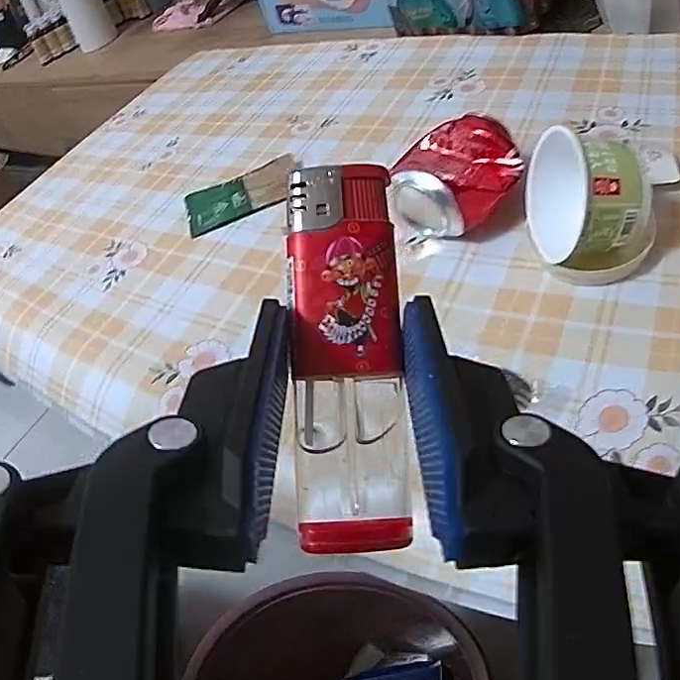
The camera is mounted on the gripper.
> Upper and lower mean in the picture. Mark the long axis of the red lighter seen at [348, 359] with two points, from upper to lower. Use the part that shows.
[334, 165] and [362, 552]
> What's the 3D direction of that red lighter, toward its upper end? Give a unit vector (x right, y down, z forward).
x=-0.07, y=-0.99, z=0.15
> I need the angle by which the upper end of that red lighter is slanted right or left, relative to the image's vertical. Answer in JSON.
{"direction": "left", "degrees": 4}
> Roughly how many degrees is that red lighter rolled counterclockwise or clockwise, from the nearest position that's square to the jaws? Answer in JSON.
{"direction": "counterclockwise", "degrees": 5}
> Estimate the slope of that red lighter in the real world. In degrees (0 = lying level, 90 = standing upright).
32°
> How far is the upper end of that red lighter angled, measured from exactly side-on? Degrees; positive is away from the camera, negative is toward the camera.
7
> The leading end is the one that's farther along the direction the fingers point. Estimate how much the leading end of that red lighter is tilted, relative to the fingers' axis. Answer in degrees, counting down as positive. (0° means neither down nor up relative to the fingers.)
-51
